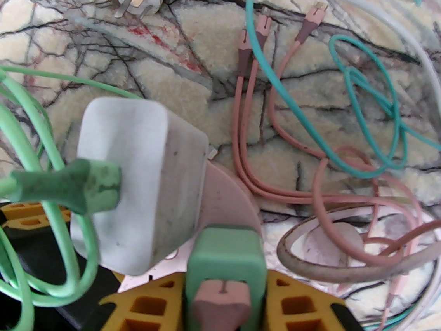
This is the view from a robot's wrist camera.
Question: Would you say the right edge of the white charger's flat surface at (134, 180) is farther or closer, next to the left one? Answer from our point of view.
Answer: Closer.

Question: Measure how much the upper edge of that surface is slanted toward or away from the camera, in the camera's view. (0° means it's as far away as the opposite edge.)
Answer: 3° toward.

